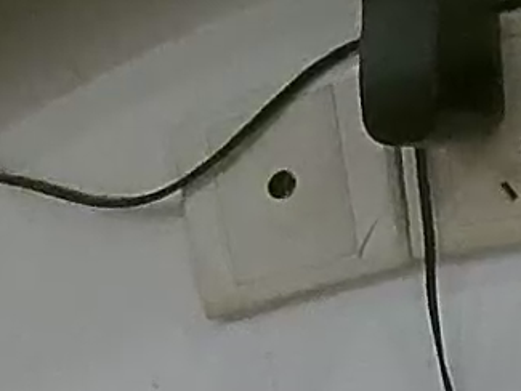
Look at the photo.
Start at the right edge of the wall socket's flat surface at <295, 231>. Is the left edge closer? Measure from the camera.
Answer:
no
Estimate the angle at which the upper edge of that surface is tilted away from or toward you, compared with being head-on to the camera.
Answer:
toward by 10°
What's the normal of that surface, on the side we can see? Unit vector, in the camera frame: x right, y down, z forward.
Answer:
[-0.51, 0.11, -0.85]
